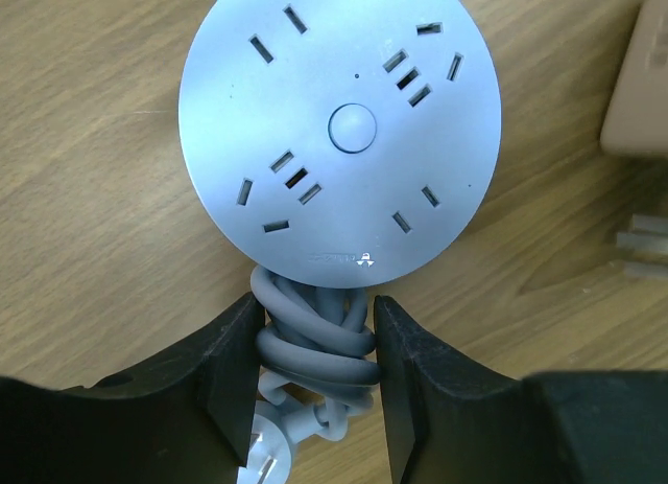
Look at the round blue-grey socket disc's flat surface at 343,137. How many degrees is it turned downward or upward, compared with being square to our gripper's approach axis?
35° up
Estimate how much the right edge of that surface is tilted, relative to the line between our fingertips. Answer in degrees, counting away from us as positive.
8
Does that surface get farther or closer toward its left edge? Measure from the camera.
closer
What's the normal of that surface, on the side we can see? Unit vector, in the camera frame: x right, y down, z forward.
[0.13, 0.23, -0.96]
